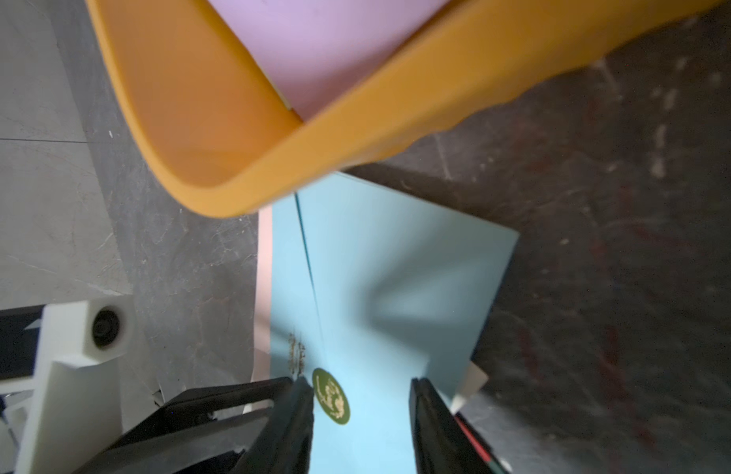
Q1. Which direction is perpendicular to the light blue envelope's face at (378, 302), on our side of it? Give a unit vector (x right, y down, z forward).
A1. x=-0.59, y=0.19, z=-0.78

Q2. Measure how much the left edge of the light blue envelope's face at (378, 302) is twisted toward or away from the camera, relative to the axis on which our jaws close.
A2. 36° away

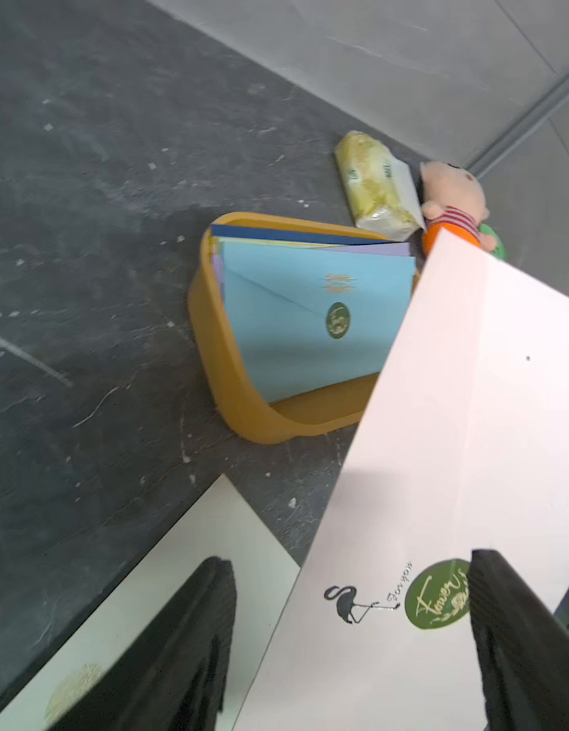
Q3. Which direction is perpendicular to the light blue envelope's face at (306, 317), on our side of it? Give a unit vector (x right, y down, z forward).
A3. x=0.59, y=0.18, z=-0.79

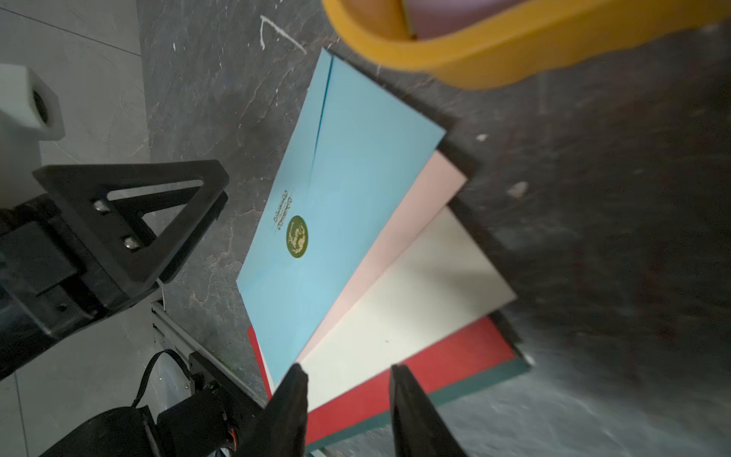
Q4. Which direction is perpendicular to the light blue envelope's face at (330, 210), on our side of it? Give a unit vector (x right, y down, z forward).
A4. x=-0.59, y=0.06, z=-0.81

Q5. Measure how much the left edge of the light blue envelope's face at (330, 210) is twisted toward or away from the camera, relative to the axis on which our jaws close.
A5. 39° away

